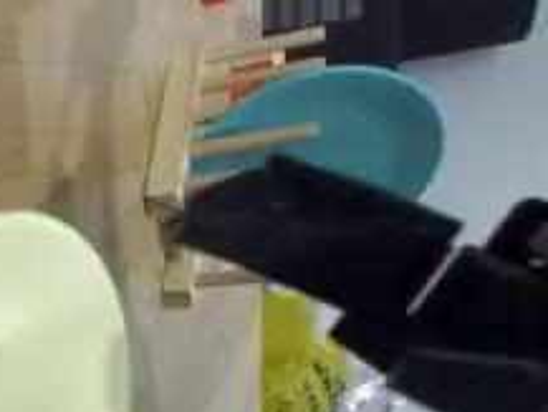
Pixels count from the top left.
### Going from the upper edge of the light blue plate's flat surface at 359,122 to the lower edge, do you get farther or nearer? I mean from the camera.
farther

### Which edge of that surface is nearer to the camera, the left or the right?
left

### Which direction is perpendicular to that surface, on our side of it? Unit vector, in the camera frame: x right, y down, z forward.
(0.12, 0.66, -0.74)

